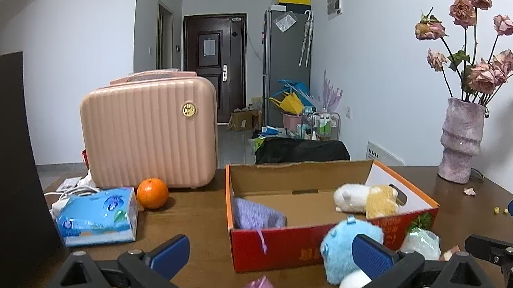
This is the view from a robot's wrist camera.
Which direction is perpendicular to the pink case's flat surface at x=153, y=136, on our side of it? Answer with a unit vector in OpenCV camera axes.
x=0.11, y=0.26, z=-0.96

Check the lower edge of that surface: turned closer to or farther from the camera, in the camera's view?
farther

